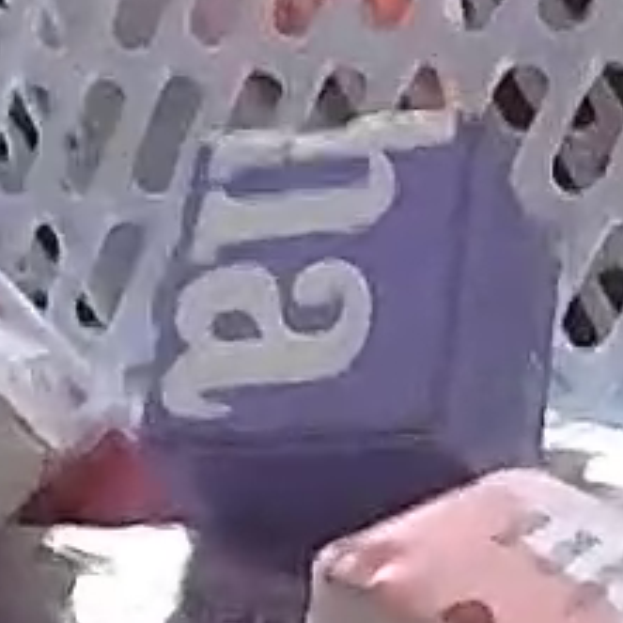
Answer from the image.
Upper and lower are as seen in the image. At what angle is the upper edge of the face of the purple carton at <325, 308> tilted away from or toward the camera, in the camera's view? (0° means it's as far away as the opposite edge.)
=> away by 36 degrees
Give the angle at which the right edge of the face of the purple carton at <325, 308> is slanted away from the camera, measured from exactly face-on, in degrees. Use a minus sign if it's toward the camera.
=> -20
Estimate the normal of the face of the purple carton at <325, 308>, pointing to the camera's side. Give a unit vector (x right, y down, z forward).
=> [-0.30, -0.56, -0.78]
